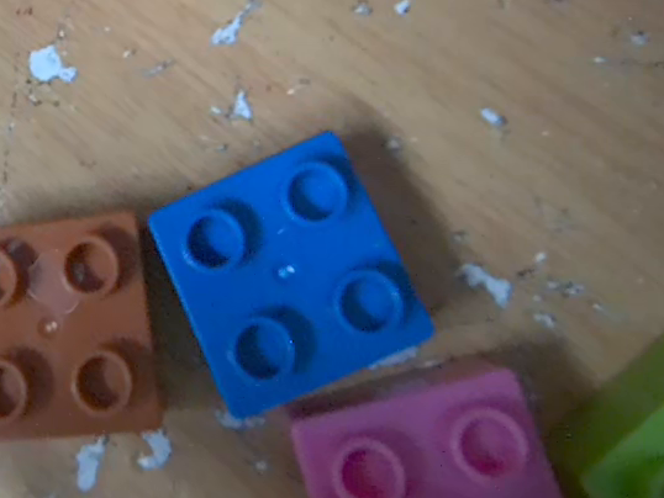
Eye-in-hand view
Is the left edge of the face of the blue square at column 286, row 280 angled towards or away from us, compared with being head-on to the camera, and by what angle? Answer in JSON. {"direction": "towards", "degrees": 7}
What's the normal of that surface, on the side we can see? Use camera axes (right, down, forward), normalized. x=0.16, y=-0.07, z=-0.98
